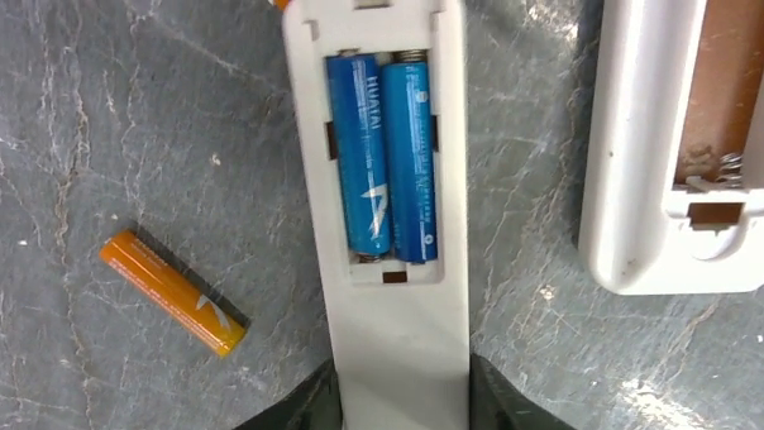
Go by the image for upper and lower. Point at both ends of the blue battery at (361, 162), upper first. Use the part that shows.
(351, 56) and (371, 257)
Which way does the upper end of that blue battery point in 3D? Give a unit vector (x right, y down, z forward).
x=-0.08, y=-0.96, z=-0.28
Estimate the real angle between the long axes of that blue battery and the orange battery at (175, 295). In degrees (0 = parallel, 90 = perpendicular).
39 degrees
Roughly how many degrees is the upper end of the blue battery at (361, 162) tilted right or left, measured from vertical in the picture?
6 degrees left
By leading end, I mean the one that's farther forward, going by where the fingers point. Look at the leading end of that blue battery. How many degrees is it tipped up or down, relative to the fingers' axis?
67 degrees up
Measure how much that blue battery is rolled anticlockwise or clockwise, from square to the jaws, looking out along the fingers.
3 degrees anticlockwise
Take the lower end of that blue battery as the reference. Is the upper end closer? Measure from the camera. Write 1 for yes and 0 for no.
1
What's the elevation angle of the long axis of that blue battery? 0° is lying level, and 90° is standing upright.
1 degree
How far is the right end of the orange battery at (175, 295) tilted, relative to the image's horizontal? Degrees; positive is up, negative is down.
-40
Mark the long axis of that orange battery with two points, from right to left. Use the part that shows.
(235, 345) and (109, 240)
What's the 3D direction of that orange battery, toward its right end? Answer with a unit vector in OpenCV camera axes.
x=0.68, y=0.72, z=0.15
